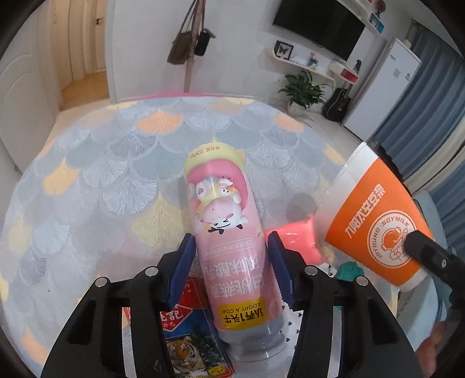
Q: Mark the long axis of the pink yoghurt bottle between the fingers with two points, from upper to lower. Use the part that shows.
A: x=208, y=143 and x=262, y=359
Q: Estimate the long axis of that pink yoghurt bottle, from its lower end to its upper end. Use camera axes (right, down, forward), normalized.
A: x=-0.23, y=-0.88, z=0.42
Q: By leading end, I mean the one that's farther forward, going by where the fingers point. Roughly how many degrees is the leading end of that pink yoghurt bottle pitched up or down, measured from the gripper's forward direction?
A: Up by 50°
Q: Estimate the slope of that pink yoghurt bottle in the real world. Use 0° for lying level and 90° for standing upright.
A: 2°
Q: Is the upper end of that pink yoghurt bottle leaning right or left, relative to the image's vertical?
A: Left
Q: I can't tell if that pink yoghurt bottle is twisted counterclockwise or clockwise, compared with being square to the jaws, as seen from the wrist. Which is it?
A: Counterclockwise
